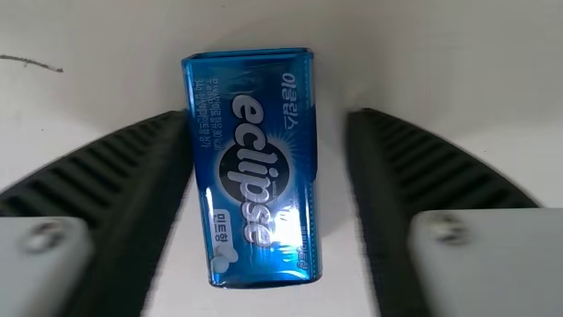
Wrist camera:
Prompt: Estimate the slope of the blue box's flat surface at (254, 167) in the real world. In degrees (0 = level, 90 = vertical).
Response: 3°

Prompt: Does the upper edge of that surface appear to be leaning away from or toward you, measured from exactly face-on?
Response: toward me

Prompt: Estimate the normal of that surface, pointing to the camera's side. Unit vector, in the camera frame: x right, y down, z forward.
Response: (-0.02, 0.37, -0.93)

